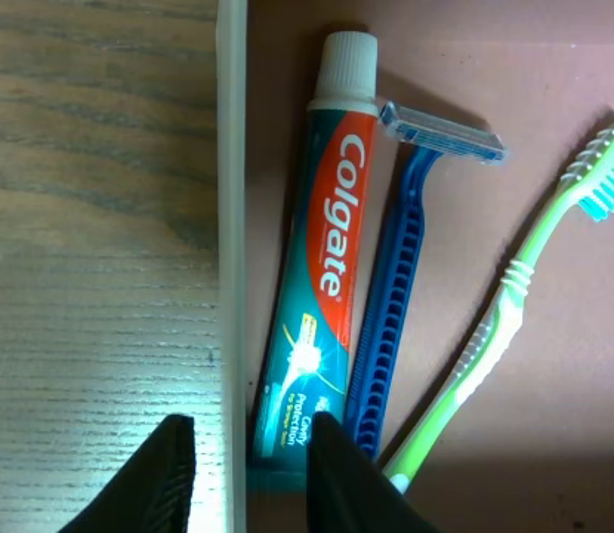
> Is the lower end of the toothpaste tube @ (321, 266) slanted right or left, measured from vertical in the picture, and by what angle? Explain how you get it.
Ends: lower (282, 495); upper (359, 32)
Result: Left by 9°.
